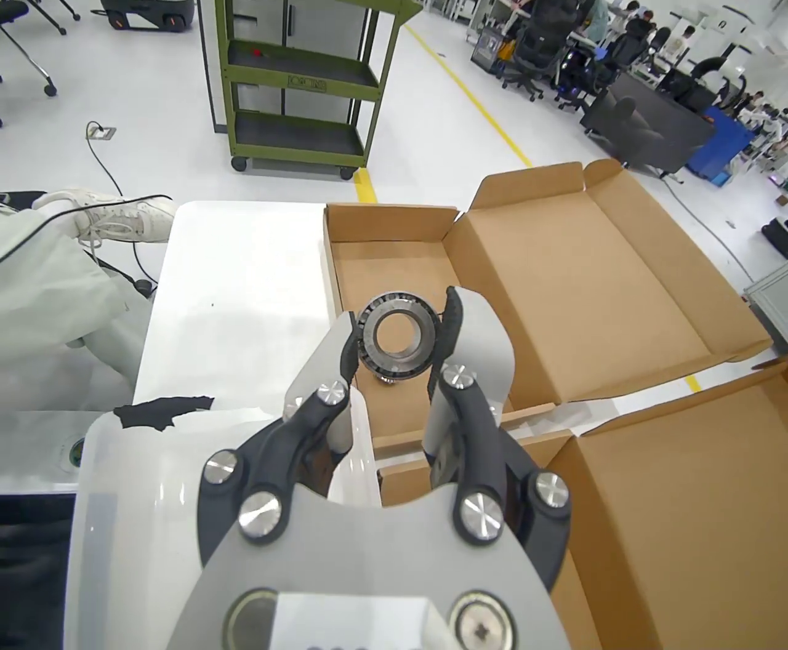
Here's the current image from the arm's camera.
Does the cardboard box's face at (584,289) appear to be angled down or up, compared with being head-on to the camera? up
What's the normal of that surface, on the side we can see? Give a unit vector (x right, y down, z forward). [-0.10, -0.43, -0.90]
